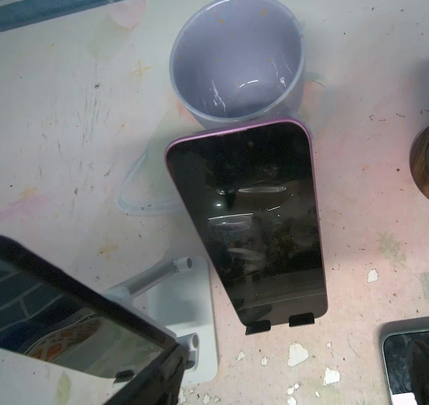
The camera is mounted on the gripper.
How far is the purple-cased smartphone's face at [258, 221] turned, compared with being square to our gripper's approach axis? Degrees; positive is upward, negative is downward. -9
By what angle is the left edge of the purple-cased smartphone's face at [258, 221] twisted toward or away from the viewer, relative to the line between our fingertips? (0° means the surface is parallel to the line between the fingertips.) toward the viewer by 3 deg
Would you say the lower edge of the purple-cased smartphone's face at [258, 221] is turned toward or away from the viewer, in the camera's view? away from the viewer
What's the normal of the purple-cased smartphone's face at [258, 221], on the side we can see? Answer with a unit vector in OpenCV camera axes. [-0.22, 0.52, -0.83]
